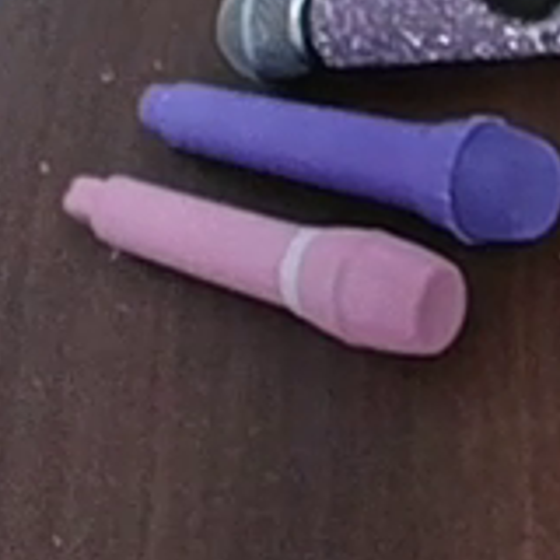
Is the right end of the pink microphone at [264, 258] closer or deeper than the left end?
closer
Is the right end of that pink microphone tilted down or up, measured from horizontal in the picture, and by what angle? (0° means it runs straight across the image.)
down by 18 deg
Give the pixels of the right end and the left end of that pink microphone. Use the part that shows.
[464, 317] and [66, 191]
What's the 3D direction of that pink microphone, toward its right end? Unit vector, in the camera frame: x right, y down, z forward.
[0.69, 0.20, -0.69]
